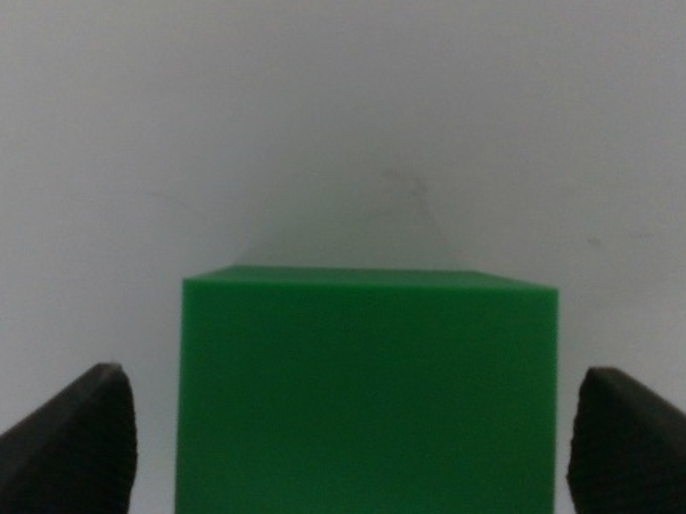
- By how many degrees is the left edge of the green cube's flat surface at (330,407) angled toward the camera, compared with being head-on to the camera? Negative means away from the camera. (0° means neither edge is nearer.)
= 3
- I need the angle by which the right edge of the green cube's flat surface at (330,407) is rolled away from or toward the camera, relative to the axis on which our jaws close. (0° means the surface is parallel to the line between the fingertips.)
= 2° away from the camera
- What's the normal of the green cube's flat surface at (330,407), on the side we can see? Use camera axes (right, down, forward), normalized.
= x=0.07, y=0.00, z=-1.00
